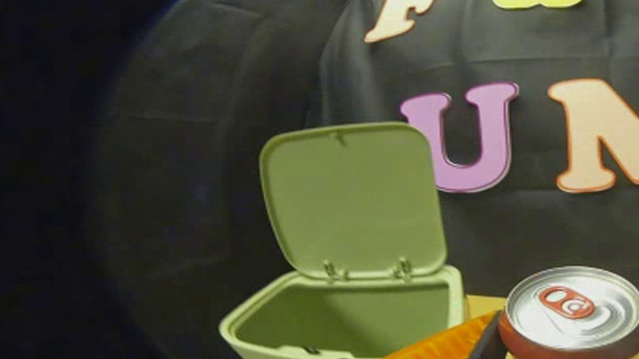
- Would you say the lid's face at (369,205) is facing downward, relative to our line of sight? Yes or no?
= yes
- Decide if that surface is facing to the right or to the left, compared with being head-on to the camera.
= left
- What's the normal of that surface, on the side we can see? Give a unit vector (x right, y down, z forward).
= (-0.42, 0.13, -0.90)
